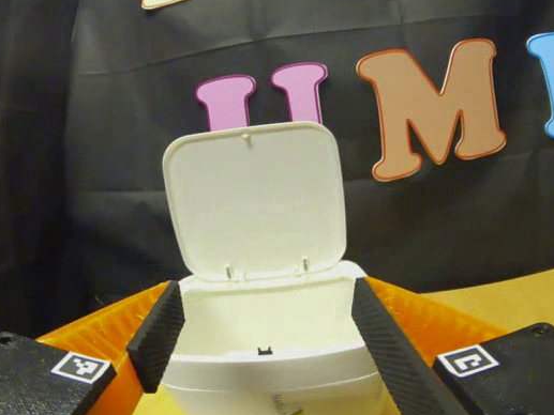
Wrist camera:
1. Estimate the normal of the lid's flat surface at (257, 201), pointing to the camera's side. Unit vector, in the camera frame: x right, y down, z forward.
(0.02, 0.34, -0.94)
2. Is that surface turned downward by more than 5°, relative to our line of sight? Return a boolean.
True
